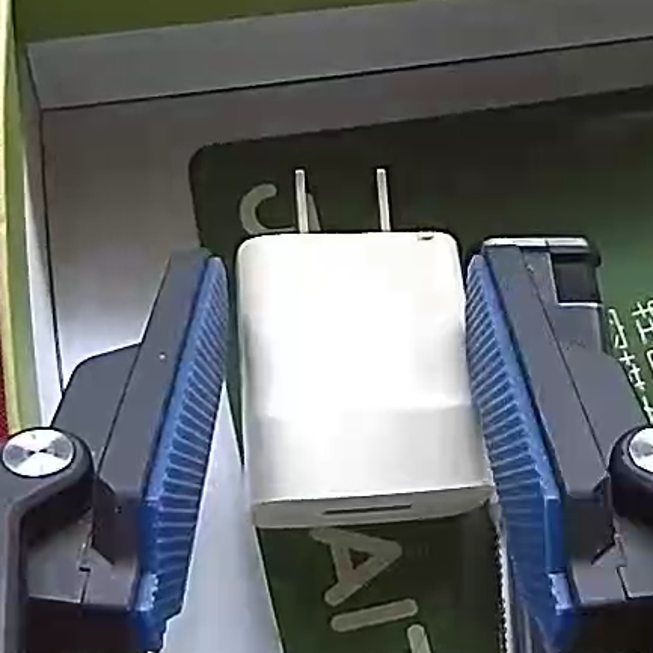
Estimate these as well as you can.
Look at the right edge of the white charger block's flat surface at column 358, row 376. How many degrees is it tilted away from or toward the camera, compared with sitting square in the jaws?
6 deg away
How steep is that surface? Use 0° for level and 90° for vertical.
0 deg
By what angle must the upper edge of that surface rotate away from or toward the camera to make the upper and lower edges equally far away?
turn it 19 deg toward the camera
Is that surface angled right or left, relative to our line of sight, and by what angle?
8 deg right
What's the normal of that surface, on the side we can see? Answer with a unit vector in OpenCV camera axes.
[0.11, -0.37, -0.92]
